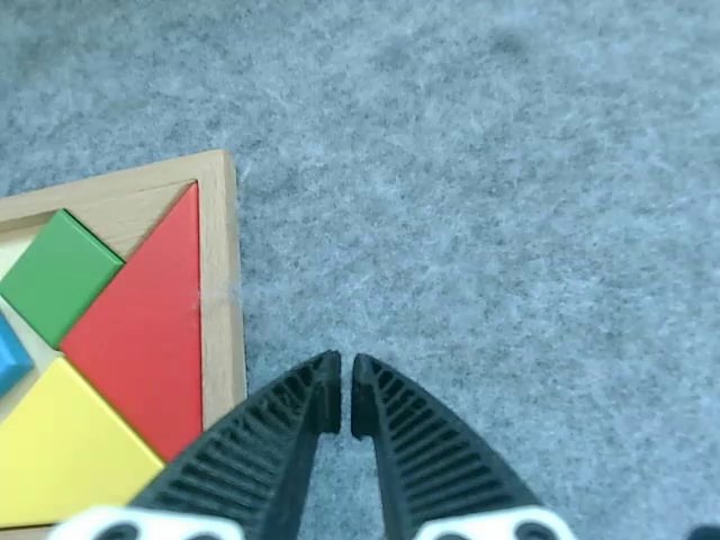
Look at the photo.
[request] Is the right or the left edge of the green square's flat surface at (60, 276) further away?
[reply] The left edge.
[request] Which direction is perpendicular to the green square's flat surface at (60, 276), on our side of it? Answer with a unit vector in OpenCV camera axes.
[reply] (-0.21, -0.25, -0.94)
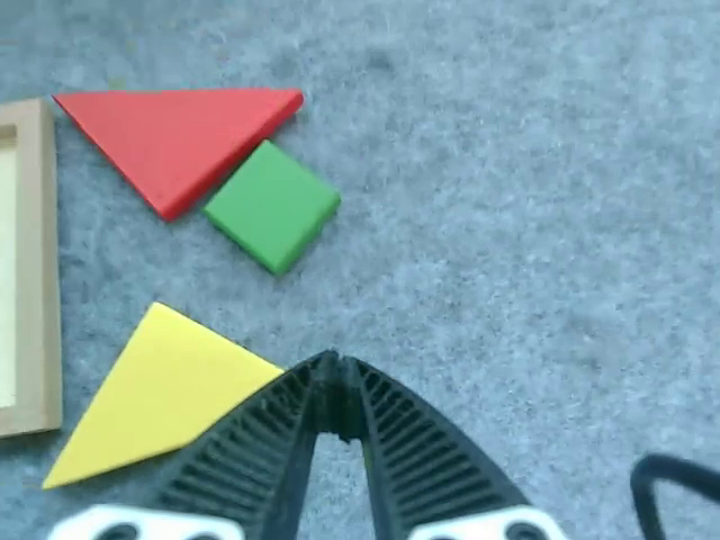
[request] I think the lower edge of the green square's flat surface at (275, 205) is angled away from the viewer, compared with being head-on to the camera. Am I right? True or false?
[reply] False.
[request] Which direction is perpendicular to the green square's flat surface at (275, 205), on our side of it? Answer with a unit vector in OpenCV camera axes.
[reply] (-0.07, -0.21, -0.97)
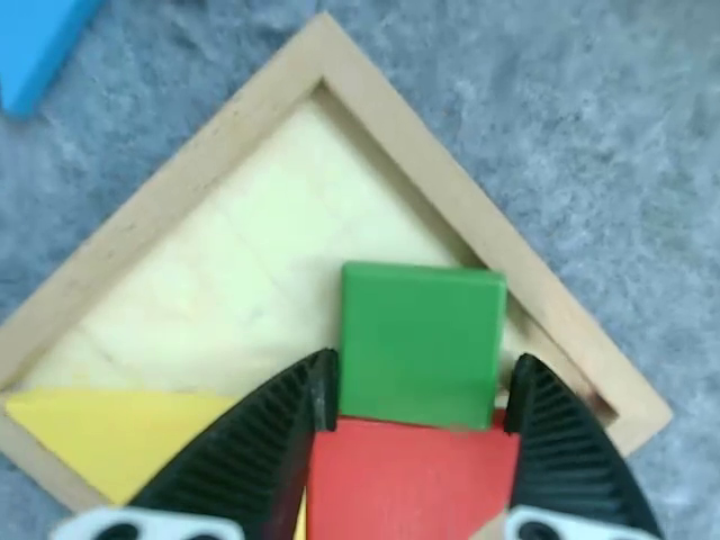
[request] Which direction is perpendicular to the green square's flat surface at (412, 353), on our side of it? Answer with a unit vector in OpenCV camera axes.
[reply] (-0.11, 0.19, -0.97)
